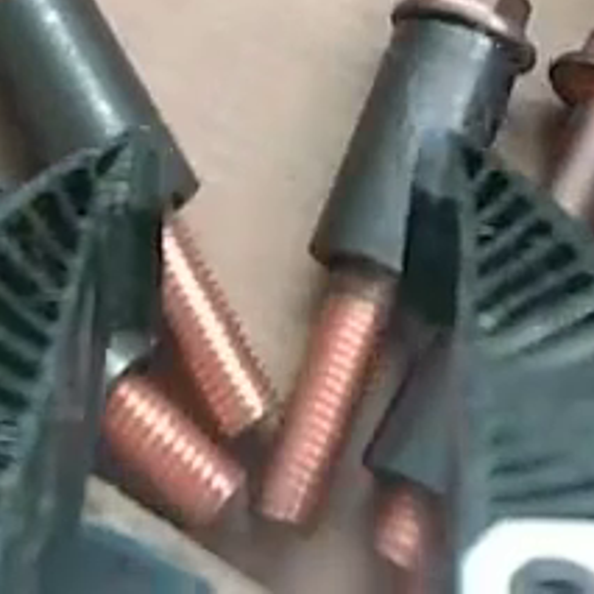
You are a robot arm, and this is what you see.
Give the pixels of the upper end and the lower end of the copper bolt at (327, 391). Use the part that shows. (369, 266) and (282, 525)
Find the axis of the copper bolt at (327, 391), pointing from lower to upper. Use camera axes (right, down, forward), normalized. x=0.35, y=-0.93, z=0.13
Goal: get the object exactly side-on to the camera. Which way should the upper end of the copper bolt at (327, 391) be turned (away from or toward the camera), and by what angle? Turn it 4 degrees toward the camera.
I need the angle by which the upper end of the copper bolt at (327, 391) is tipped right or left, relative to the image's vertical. 18 degrees right.
